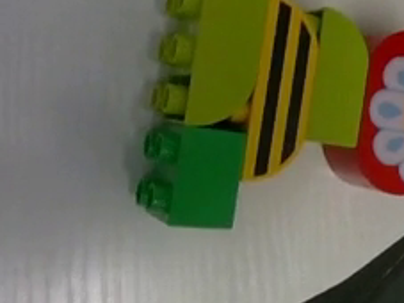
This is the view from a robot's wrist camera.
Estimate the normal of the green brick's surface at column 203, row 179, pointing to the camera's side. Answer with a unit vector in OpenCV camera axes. (0.23, 0.06, -0.97)
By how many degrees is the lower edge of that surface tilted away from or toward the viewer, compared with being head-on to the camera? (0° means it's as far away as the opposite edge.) 6° away
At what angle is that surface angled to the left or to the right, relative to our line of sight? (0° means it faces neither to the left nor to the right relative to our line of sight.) 13° right
